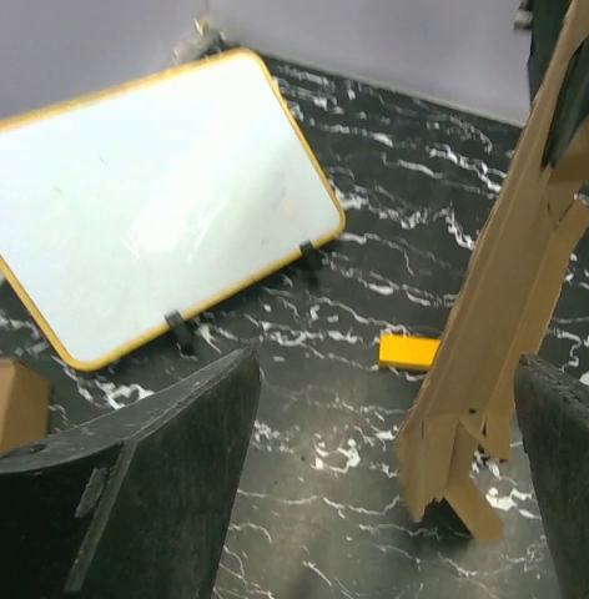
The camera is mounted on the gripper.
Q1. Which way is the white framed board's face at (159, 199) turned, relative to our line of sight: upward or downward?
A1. Up

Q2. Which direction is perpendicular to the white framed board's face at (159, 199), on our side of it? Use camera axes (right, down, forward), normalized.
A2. [0.31, -0.08, -0.95]

